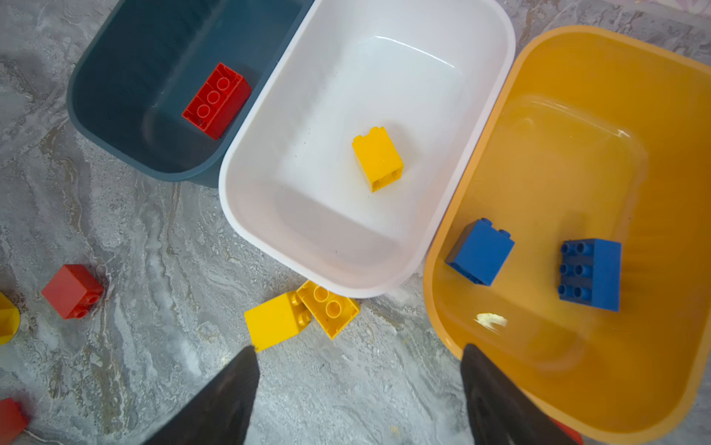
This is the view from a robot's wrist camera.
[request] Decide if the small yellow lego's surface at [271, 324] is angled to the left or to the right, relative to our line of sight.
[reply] left
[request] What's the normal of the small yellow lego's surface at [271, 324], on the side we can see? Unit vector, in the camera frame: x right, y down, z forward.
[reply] [-0.09, -0.17, -0.98]
